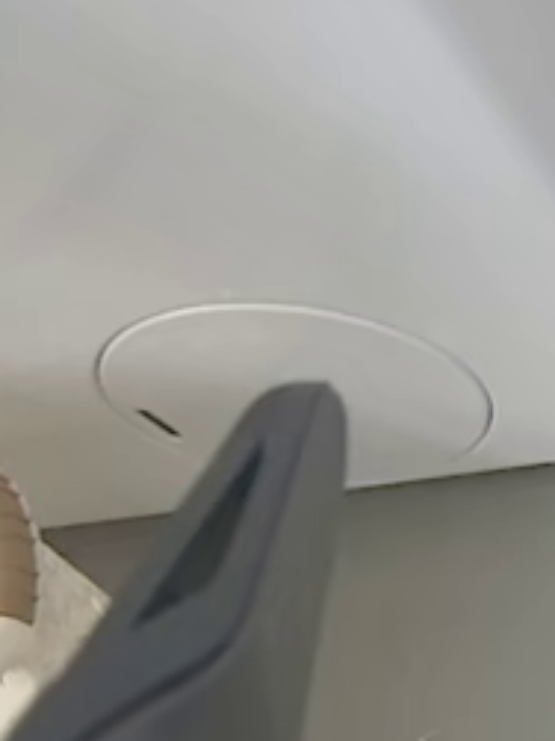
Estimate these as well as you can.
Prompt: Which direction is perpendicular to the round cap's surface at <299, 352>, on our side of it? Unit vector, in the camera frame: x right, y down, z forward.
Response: x=-0.15, y=0.89, z=-0.44

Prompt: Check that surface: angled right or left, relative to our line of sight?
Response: Left.

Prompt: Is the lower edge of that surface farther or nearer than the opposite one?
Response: Farther.

